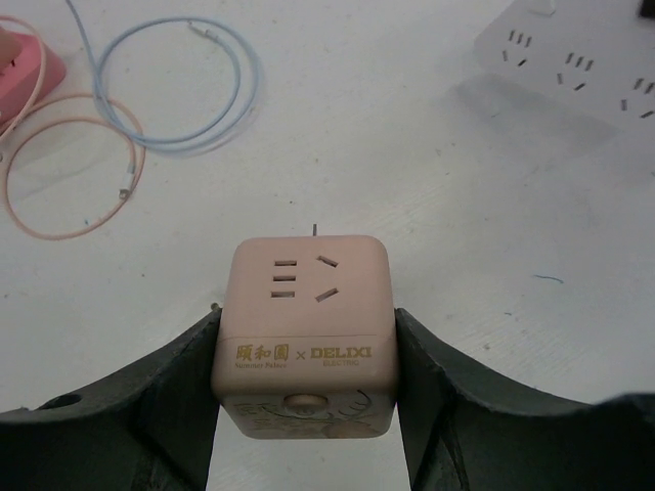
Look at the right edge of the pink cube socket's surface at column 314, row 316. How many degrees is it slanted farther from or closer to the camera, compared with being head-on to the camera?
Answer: 4° closer
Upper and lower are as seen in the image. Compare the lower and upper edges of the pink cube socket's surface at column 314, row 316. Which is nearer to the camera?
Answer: Lower
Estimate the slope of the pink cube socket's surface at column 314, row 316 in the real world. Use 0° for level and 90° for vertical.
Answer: 25°
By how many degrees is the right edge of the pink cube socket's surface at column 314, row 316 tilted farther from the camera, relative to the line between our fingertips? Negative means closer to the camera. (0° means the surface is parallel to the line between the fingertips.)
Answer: -2
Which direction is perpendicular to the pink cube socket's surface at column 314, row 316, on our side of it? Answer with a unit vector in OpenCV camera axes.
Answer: (-0.03, -0.59, -0.81)
